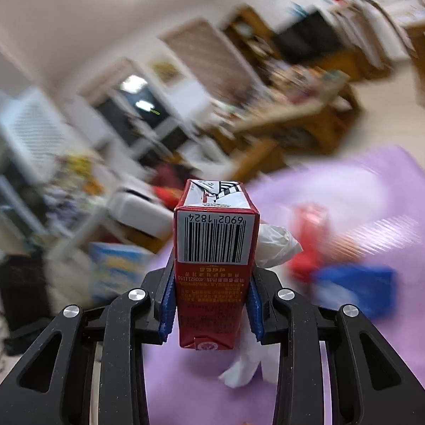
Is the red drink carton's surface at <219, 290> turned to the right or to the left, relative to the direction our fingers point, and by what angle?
right by 4 deg
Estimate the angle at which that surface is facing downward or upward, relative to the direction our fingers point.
down by 3 deg
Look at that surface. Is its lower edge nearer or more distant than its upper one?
more distant
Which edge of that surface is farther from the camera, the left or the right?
right
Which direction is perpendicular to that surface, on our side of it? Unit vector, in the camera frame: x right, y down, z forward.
[0.09, 0.36, -0.93]
